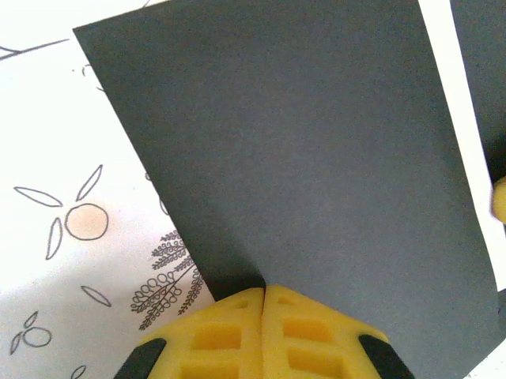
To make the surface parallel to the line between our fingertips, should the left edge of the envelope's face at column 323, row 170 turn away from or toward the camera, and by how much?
turn it away from the camera by 26 deg

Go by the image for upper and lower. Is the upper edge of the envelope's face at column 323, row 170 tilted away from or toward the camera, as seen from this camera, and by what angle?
toward by 2 deg

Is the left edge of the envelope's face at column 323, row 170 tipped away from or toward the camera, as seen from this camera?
toward

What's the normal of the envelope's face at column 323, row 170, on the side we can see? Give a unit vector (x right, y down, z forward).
[0.42, 0.08, -0.91]

